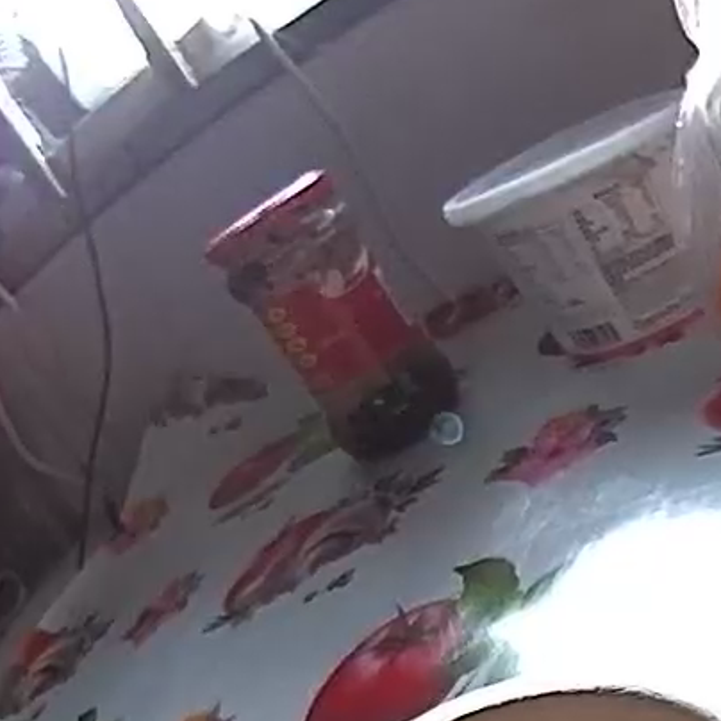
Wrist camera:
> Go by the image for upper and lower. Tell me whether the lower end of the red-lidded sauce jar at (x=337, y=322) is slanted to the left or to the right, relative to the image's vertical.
Right
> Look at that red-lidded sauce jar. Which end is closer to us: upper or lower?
Upper
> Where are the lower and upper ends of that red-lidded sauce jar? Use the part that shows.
(x=415, y=441) and (x=261, y=203)
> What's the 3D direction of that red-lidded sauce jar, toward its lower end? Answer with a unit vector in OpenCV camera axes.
[0.54, 0.81, 0.23]
